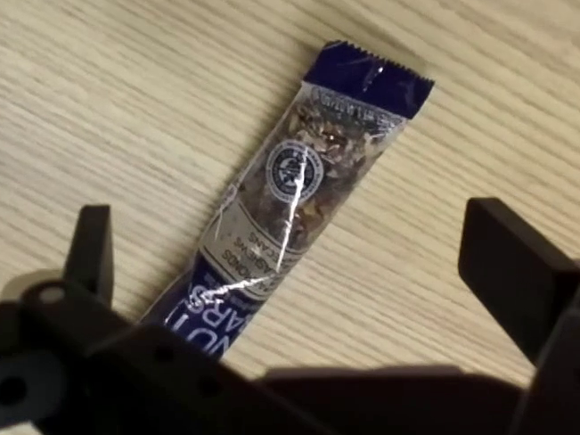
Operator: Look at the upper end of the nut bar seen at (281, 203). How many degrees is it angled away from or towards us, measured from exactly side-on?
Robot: 18 degrees towards
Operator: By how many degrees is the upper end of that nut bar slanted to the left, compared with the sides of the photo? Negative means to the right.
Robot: -35
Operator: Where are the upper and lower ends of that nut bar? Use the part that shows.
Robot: (385, 53) and (179, 349)
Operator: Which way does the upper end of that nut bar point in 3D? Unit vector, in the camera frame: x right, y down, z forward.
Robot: [0.55, -0.78, -0.30]
